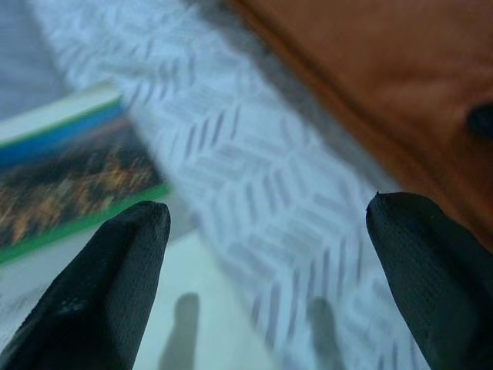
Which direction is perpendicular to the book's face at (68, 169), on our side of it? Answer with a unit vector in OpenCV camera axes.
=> (0.19, -0.50, -0.84)
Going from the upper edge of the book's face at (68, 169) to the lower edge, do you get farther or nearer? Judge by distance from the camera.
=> Nearer.
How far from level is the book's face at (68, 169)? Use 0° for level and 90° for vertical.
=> 1°.
